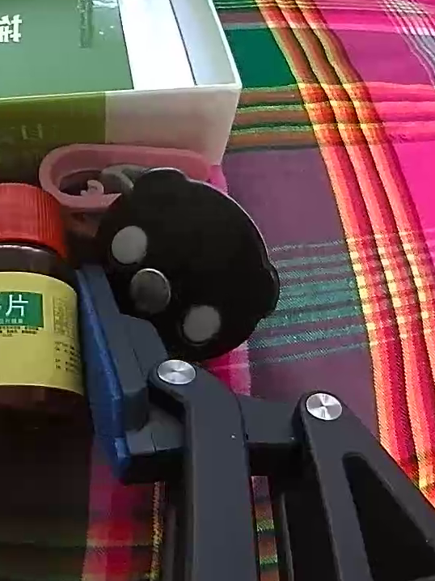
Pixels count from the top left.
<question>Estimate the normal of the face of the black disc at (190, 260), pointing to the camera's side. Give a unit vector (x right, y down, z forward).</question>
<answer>[-0.04, 0.25, -0.97]</answer>
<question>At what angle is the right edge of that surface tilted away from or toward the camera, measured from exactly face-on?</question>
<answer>6° toward</answer>
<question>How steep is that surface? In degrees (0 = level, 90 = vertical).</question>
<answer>41°</answer>
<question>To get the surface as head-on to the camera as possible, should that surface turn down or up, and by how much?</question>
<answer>turn it 11° up</answer>
